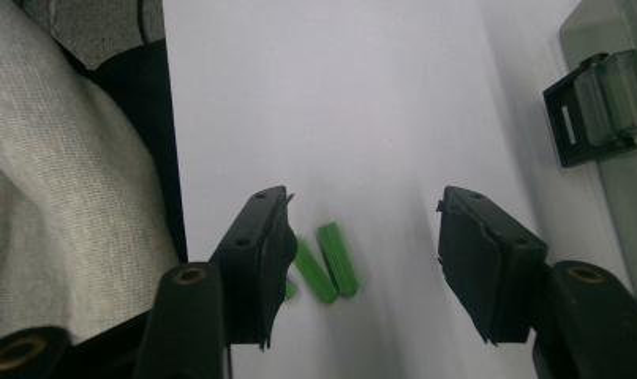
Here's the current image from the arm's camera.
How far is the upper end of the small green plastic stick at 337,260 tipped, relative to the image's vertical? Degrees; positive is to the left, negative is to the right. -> 20
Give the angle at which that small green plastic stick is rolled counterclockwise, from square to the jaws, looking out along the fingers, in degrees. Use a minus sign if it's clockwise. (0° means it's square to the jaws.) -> 23
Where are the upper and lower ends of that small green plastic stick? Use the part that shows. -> 325,225 and 350,296
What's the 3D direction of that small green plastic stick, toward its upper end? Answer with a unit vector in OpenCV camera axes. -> x=-0.33, y=-0.92, z=0.20
